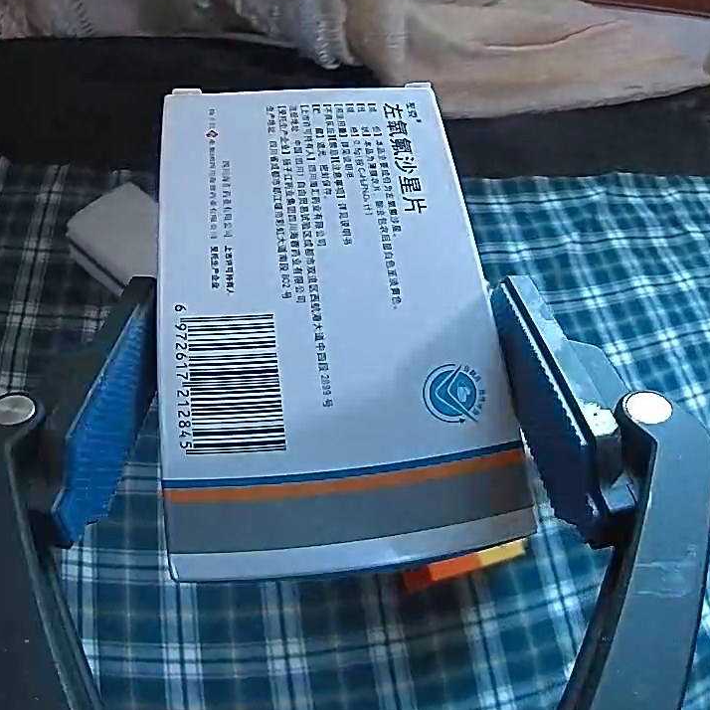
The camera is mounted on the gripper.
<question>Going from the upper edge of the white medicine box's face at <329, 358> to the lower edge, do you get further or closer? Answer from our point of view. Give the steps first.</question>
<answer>Normal (right, down, forward): [0.15, -0.24, -0.96]
Result: Closer</answer>
